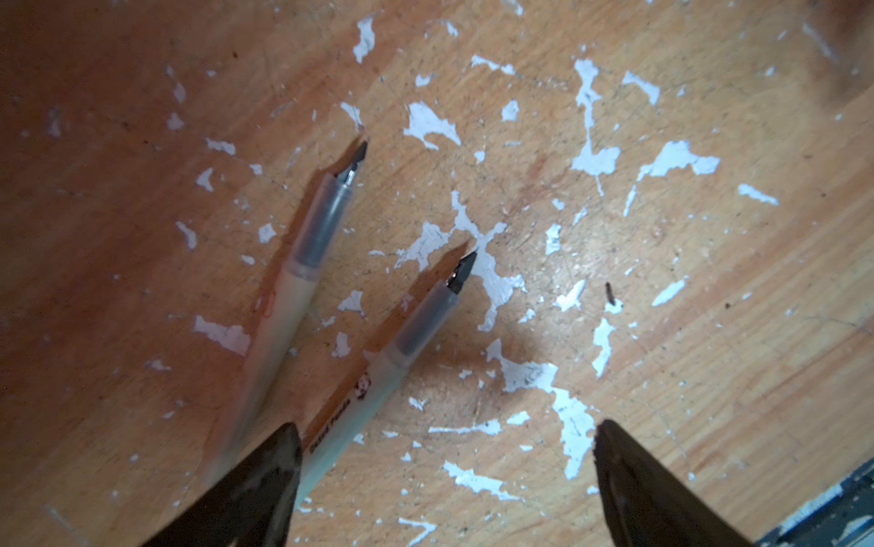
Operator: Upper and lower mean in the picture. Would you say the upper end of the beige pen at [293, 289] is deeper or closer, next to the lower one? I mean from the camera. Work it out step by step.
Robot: Ends: upper [359, 138]; lower [209, 483]
Axis, lower to upper (right, down, forward): [0.46, -0.87, -0.16]
Result: closer
